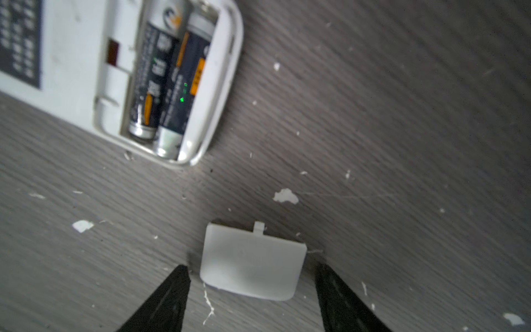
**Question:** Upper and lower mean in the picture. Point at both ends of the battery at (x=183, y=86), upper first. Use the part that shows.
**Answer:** (x=207, y=2) and (x=163, y=157)

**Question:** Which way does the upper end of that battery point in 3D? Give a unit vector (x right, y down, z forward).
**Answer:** (0.40, -0.89, -0.21)

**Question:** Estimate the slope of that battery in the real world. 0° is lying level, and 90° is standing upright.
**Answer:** 5°

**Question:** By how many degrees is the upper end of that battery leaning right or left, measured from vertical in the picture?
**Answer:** Right by 16°

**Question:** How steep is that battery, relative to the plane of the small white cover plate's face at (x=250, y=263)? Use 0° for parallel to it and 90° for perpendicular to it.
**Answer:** 1°

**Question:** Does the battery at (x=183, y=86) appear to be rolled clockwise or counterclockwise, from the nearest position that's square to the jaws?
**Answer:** Clockwise

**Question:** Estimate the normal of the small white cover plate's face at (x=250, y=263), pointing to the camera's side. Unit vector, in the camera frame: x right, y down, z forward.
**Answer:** (0.02, 0.24, -0.97)

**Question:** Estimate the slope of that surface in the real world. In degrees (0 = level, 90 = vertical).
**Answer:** 4°

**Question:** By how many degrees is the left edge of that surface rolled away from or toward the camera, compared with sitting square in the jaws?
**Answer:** Away from the camera by 3°

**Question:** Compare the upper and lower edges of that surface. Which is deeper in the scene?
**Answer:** The lower edge

